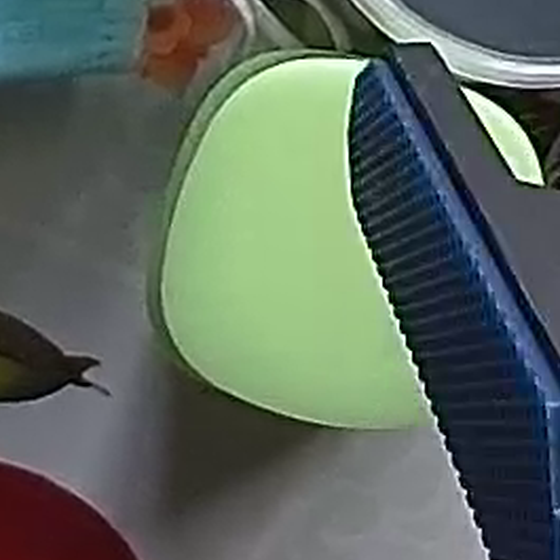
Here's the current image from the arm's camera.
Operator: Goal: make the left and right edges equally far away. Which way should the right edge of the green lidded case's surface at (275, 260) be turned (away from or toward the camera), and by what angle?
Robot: turn it away from the camera by 1 degree
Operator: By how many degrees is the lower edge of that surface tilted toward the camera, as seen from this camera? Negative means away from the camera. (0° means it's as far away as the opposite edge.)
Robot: -3
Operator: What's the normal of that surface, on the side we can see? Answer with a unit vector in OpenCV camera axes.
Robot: x=-0.01, y=0.06, z=-1.00
